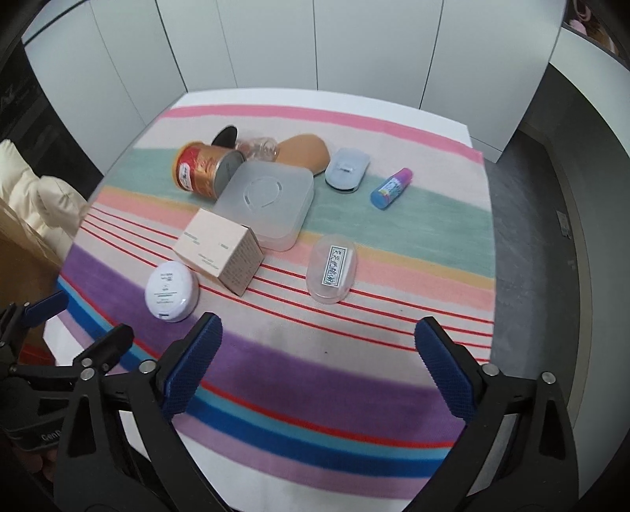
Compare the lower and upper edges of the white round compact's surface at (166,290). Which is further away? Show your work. Normal (right, down, forward): [-0.03, -0.39, -0.92]
Result: the upper edge
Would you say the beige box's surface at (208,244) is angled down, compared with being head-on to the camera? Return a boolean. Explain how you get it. Normal (right, down, forward): [-0.05, -0.38, -0.92]
Result: false
